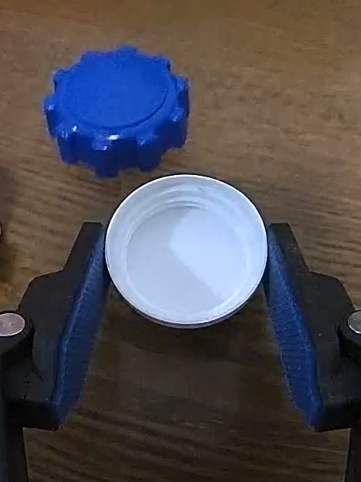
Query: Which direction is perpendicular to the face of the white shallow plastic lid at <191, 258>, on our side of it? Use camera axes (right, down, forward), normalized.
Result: [-0.04, -0.42, -0.91]
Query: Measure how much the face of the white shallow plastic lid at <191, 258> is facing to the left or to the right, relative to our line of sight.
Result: Left by 1°.
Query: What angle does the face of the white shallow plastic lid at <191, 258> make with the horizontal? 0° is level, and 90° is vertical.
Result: 4°.
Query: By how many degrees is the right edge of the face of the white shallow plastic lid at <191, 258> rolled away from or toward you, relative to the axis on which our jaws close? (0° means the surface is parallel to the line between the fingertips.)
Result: Toward by 2°.
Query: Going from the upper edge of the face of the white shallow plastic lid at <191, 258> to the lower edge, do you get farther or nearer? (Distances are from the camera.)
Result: Nearer.
